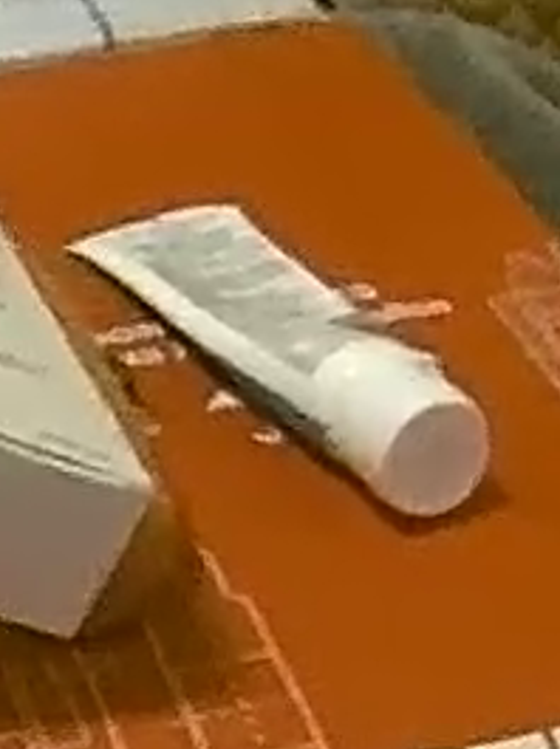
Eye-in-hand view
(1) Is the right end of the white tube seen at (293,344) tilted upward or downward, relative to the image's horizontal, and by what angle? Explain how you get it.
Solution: Ends: right (473,493); left (108,202)
Result: 39° down
